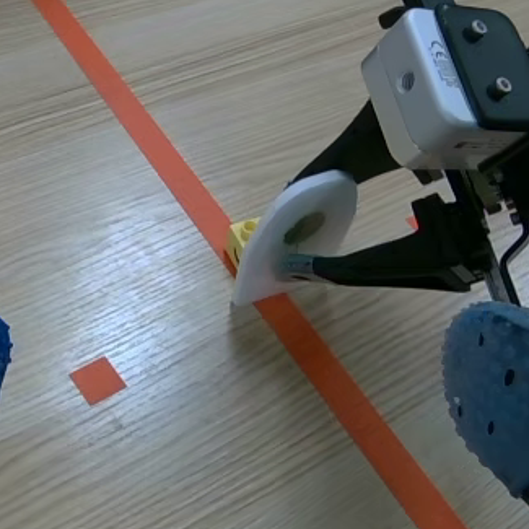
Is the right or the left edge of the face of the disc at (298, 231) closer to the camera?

The left edge.

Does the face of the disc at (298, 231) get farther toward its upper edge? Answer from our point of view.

No.

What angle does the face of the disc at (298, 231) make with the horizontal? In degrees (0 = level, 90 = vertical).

83°.

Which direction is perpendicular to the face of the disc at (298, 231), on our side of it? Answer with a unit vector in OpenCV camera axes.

[0.43, 0.71, -0.56]

